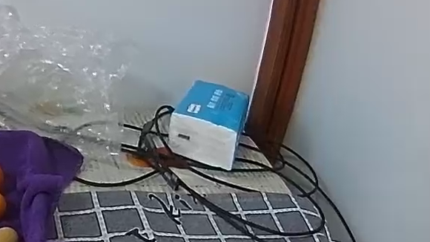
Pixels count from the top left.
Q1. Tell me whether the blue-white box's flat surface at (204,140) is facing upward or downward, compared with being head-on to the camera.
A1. downward

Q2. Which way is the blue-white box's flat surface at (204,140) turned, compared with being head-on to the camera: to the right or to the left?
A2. to the left

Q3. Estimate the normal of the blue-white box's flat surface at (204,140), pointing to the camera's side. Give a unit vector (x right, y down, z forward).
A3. x=-0.18, y=0.30, z=-0.94

